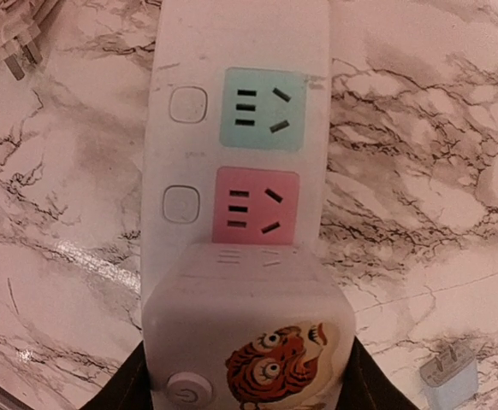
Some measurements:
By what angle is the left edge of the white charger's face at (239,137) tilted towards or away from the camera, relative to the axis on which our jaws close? Away by 1°.
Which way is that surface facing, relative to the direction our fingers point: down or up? Up.
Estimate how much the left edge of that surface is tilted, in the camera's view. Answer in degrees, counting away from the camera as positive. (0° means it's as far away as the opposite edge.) 0
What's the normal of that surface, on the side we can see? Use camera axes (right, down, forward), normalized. x=0.03, y=0.10, z=-0.99
